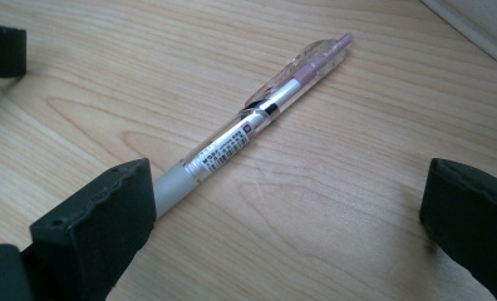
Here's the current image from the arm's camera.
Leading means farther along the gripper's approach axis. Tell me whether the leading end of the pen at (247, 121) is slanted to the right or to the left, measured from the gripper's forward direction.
right
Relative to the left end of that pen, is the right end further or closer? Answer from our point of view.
further
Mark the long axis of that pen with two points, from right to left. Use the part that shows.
(347, 32) and (149, 209)
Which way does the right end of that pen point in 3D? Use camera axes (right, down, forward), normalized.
[0.71, -0.67, 0.22]
